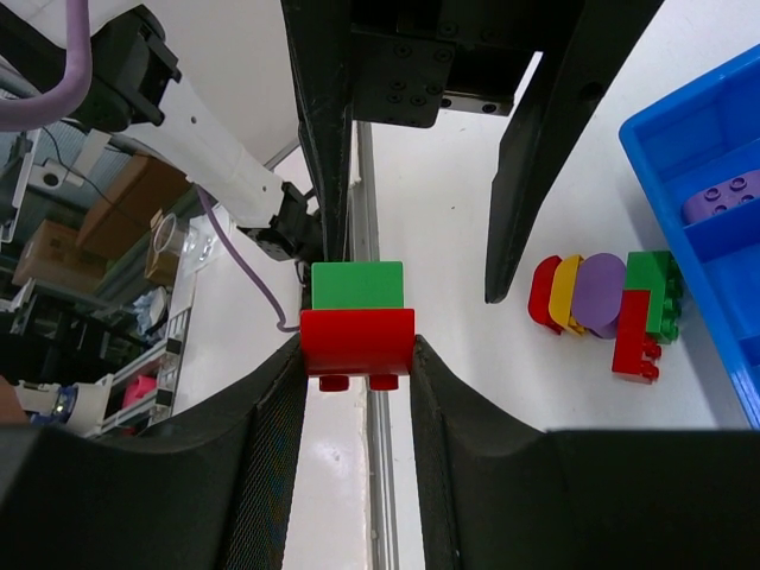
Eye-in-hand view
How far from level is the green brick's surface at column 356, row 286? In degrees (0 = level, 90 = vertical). 49 deg.
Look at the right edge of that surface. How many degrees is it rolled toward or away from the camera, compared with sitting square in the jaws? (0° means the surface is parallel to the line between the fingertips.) 4 deg away.
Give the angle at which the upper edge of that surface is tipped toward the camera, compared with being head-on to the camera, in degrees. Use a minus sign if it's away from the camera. -11
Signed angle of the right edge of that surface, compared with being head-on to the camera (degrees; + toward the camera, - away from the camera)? -1
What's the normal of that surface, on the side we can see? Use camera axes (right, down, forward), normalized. x=0.07, y=-0.20, z=-0.98
